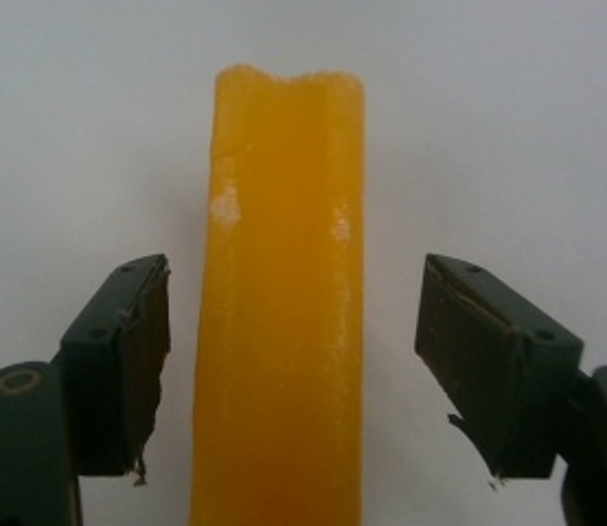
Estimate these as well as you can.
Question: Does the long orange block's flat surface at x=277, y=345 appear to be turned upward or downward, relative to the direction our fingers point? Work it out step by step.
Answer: Normal (right, down, forward): (0.04, -0.14, -0.99)
Fingers: (-0.10, -0.31, 0.95)
Result: up

